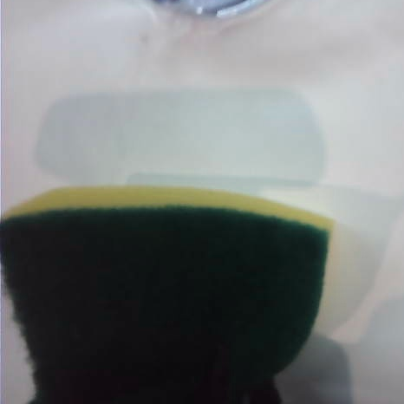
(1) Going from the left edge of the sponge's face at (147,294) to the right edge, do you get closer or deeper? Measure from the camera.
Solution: Closer.
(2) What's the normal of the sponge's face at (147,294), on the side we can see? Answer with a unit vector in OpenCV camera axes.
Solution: (-0.47, -0.02, -0.88)
